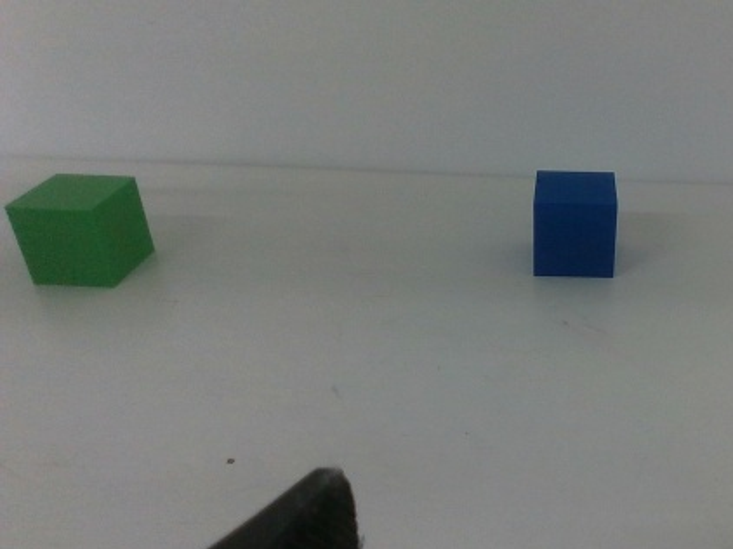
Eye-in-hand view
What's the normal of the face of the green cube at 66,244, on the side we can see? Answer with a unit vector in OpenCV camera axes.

(-0.23, 0.49, -0.84)

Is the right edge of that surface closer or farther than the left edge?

Closer.

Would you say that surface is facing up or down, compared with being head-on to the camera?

Down.

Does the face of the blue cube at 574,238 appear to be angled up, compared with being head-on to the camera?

No.

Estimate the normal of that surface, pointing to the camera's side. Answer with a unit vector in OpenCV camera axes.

(-0.23, 0.57, -0.79)

